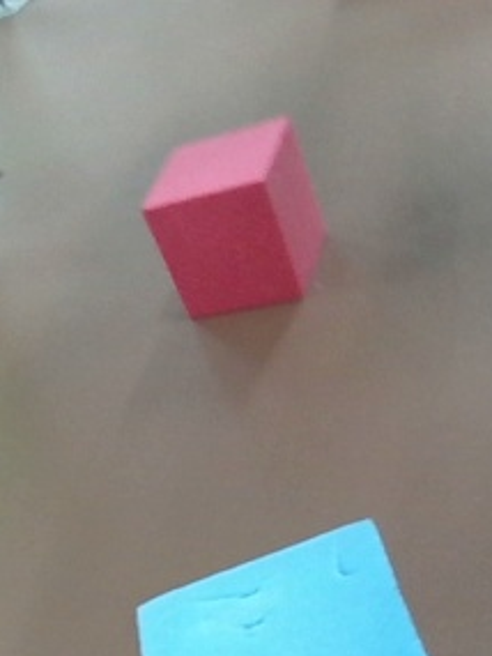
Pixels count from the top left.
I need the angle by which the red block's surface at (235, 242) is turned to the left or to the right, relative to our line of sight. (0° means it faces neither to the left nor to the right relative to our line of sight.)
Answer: 14° to the left.
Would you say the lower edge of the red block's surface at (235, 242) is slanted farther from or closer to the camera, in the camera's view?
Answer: Farther from the camera.
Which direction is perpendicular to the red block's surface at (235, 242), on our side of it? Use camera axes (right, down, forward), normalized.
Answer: (-0.19, 0.60, -0.77)
